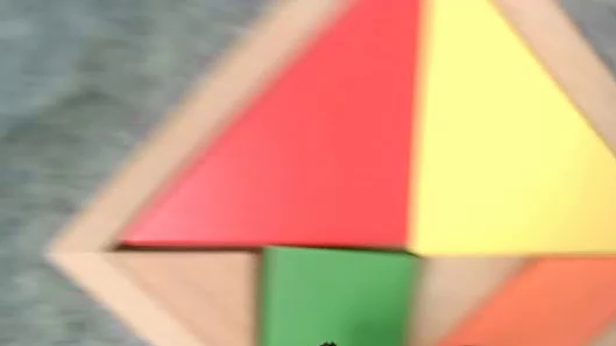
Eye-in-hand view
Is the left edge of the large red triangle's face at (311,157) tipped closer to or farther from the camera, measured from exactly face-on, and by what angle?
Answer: 5° farther
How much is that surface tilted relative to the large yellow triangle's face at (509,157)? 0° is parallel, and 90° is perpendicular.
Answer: 1°
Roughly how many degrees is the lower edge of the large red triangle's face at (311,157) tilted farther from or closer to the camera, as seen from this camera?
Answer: 2° farther
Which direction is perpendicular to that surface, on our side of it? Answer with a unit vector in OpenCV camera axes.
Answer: (-0.10, 0.07, -0.99)
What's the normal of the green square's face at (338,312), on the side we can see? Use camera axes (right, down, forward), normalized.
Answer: (-0.08, 0.06, -1.00)
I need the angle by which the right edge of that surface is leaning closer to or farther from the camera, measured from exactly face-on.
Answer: 1° closer
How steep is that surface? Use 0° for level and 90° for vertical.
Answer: 1°
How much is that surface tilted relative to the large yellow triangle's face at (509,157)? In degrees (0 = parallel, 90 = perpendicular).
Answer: 2°
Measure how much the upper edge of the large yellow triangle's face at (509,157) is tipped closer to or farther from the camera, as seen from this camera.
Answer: 4° closer
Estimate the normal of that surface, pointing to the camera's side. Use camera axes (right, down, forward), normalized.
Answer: (-0.10, 0.08, -0.99)
